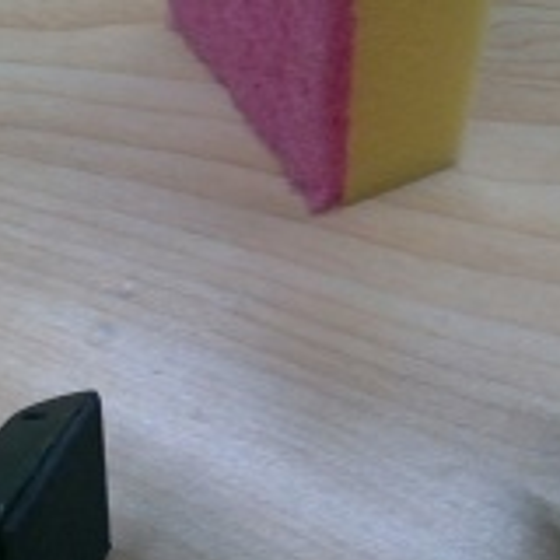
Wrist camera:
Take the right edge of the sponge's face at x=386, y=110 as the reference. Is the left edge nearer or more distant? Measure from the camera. Nearer.
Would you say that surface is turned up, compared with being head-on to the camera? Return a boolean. False
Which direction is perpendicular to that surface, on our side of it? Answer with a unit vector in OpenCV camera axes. (0.42, 0.66, -0.62)
